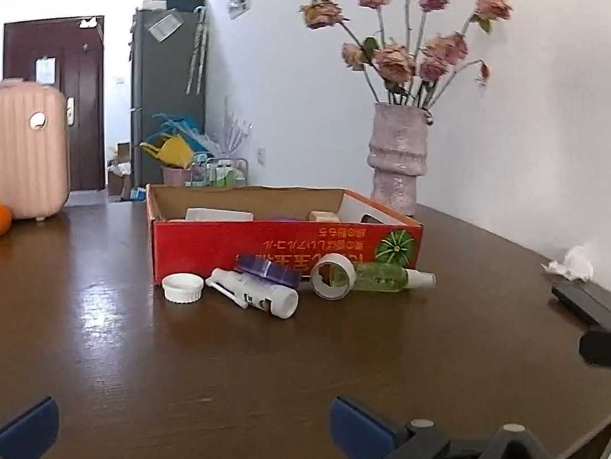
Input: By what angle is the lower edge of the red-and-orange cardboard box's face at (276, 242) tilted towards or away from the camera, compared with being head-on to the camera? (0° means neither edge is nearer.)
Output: Away from the camera by 20°
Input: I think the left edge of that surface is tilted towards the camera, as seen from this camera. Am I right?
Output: Yes
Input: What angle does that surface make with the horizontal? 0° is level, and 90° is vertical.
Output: 90°
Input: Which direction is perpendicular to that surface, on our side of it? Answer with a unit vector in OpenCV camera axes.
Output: (0.36, 0.30, -0.88)
